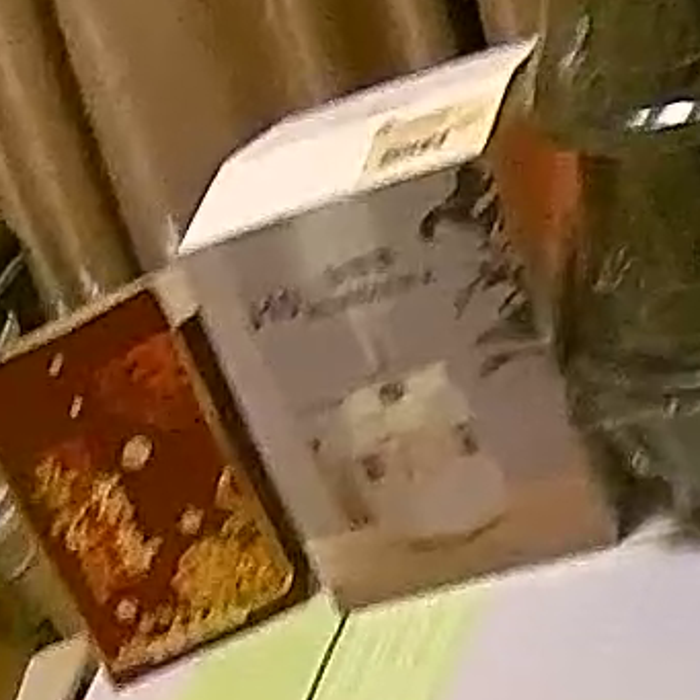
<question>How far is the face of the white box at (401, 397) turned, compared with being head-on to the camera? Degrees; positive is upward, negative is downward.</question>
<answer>-31</answer>
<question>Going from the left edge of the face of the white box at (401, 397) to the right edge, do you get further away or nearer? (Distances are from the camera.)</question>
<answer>Nearer.</answer>
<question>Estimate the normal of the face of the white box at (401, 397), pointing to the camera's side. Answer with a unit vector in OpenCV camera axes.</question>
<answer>(-0.25, 0.47, -0.85)</answer>
